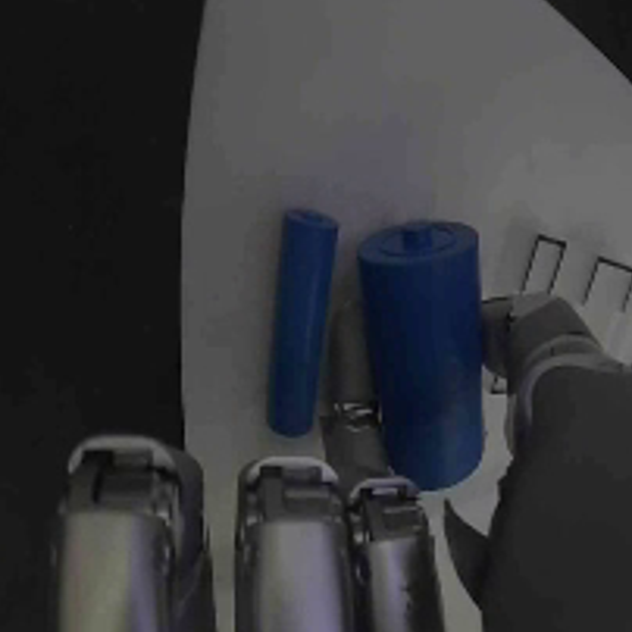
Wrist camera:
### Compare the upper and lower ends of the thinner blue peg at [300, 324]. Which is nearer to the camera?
The upper end

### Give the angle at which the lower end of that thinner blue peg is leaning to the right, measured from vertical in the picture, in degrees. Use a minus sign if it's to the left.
-6

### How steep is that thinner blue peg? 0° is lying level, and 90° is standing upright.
1°

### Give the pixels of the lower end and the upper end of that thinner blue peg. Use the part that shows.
[291, 436] and [313, 211]

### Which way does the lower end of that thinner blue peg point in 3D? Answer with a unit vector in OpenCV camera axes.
x=-0.13, y=0.93, z=0.33

